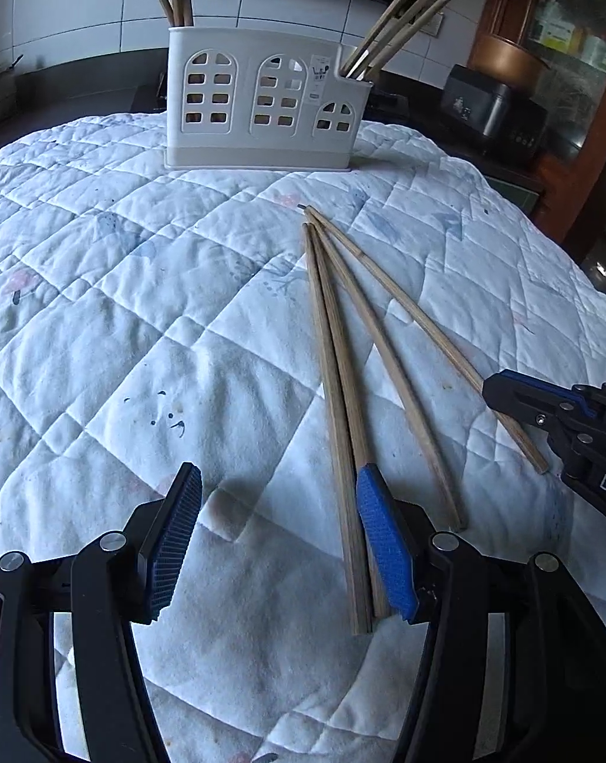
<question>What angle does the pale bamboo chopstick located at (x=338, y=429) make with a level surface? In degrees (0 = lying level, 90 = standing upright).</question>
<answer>1°</answer>
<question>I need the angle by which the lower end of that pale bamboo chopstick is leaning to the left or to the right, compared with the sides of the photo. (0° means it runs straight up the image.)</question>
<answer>8° to the right</answer>
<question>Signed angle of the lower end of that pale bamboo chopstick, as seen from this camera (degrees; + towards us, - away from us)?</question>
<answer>37</answer>
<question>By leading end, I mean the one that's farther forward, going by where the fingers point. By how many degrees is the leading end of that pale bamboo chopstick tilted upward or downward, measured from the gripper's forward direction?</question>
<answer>40° upward</answer>
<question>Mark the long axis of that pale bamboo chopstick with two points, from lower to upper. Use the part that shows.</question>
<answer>(x=360, y=634) and (x=304, y=223)</answer>
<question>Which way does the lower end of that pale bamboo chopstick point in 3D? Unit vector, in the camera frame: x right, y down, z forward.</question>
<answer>[0.08, 0.83, -0.55]</answer>
